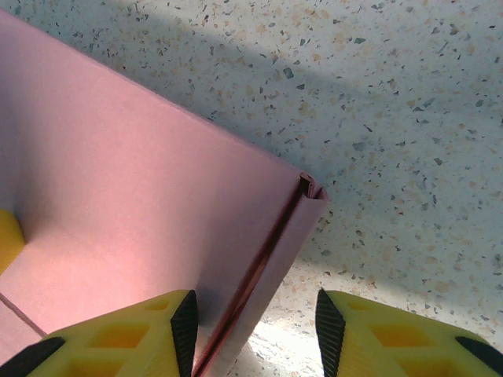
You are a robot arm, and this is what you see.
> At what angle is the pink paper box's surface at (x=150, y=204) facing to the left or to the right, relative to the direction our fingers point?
18° left.
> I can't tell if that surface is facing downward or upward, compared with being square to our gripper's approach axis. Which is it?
Up.
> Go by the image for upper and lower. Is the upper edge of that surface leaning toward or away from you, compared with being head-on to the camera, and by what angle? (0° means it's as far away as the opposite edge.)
5° toward.
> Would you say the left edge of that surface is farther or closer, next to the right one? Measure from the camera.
Farther.
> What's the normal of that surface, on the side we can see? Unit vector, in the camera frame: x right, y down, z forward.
[-0.30, 0.03, -0.95]
